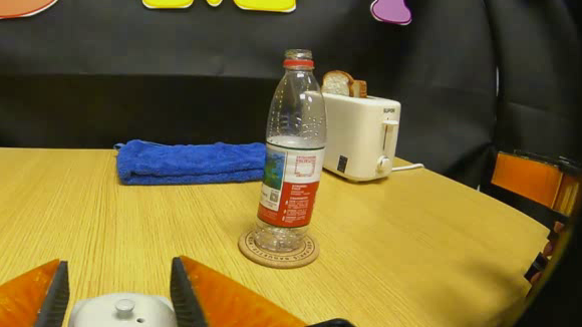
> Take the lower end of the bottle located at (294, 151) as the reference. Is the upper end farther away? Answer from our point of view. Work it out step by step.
Ends: upper (297, 49); lower (276, 252)
Axis, lower to upper (right, down, forward): (0.10, -0.97, -0.21)
Result: No.
